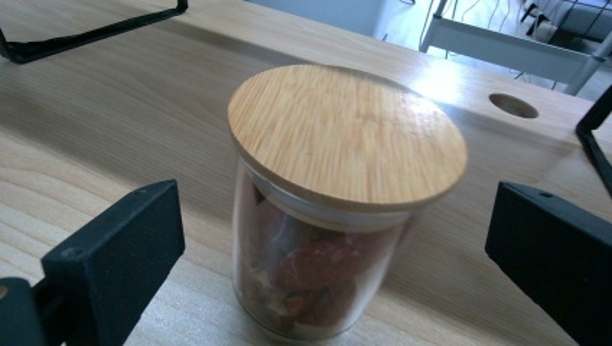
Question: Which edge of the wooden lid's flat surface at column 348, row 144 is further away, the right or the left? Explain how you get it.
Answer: Normal (right, down, forward): x=0.16, y=-0.72, z=-0.67
Result: Right

